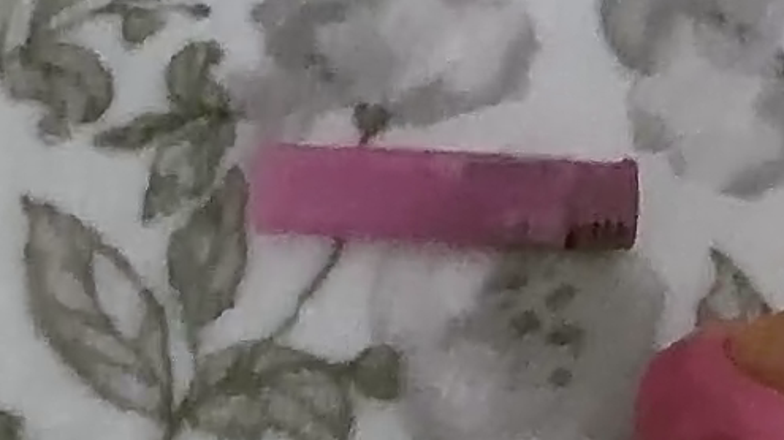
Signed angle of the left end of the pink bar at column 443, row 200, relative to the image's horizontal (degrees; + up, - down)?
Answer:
3
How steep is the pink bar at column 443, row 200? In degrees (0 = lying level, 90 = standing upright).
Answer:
1°
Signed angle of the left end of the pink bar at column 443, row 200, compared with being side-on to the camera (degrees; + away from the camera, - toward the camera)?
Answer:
2
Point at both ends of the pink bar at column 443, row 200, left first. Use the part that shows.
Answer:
column 248, row 192 and column 639, row 210
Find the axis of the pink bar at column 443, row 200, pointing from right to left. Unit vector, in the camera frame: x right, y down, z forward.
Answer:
x=-0.99, y=-0.04, z=0.09
